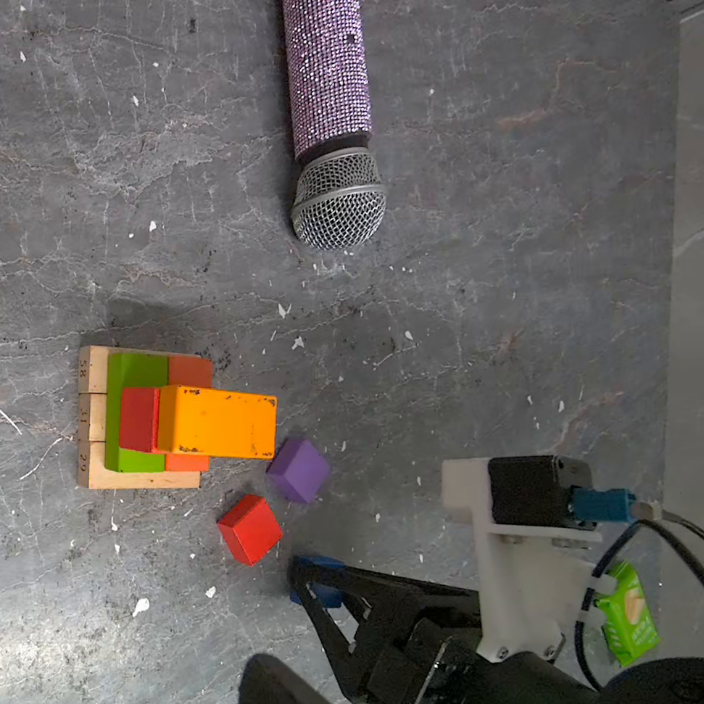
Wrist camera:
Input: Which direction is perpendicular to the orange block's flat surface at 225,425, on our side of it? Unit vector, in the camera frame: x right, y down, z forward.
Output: [0.81, -0.07, -0.59]
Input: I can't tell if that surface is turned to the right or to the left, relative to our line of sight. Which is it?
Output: Right.
